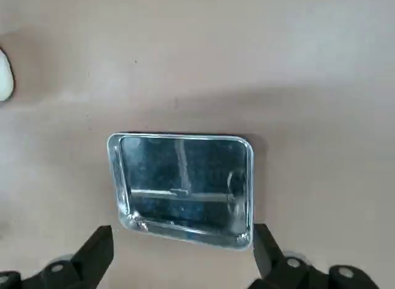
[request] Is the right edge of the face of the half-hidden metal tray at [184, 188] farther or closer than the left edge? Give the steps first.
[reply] Normal (right, down, forward): x=-0.32, y=0.29, z=-0.90
Result: Closer
